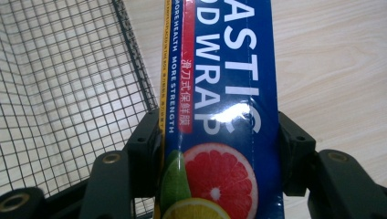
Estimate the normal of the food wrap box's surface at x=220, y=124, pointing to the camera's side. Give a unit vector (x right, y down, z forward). (0.04, -0.22, -0.97)
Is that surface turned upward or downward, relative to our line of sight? Up
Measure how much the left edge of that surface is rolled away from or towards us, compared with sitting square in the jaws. 2° towards
